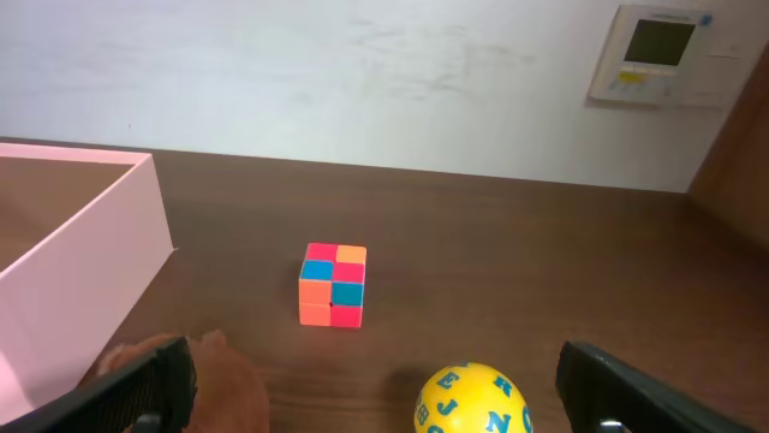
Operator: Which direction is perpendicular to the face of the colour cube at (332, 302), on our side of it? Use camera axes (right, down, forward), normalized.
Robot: (-0.03, 0.51, -0.86)
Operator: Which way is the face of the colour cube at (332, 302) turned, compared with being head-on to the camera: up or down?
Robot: down
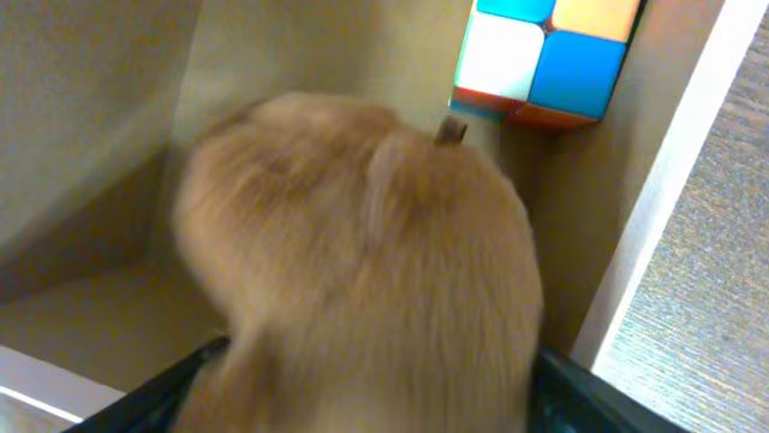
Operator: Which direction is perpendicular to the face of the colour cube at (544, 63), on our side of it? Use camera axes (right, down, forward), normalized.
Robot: (-0.10, 0.16, -0.98)
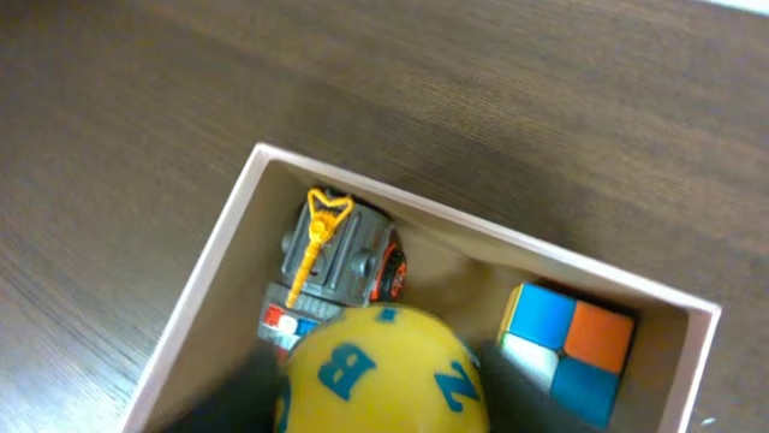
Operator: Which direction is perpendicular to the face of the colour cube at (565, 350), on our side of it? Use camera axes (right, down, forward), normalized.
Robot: (-0.23, -0.25, -0.94)
